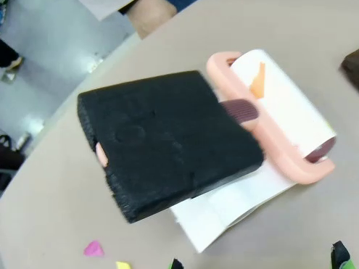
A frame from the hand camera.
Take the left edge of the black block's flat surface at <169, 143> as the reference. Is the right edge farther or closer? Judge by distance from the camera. farther
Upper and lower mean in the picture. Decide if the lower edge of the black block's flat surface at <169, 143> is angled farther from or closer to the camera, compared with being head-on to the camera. closer
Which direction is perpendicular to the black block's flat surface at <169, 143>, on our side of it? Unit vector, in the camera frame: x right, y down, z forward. [0.21, -0.60, -0.77]
